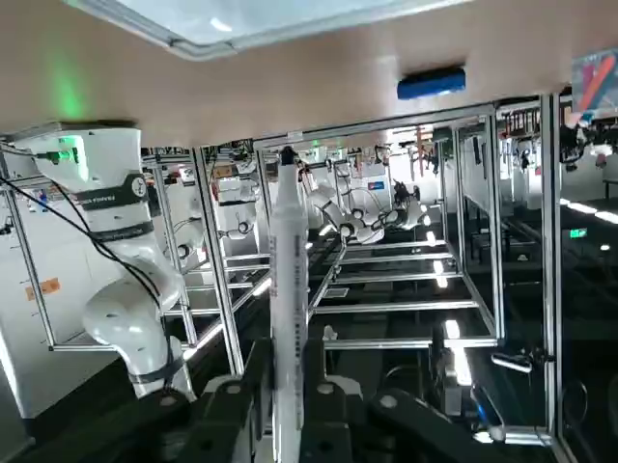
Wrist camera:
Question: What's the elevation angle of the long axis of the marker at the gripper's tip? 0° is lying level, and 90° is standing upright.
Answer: 80 degrees

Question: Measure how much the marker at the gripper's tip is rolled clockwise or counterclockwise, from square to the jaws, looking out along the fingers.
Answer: CW by 1 degree

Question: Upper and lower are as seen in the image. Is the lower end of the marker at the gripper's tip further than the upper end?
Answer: Yep

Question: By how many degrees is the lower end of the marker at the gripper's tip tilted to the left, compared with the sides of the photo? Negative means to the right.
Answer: 0

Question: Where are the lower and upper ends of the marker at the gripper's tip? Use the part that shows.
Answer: (287, 462) and (288, 147)

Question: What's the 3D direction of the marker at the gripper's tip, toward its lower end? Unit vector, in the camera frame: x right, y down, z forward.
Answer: [-0.01, 1.00, 0.08]

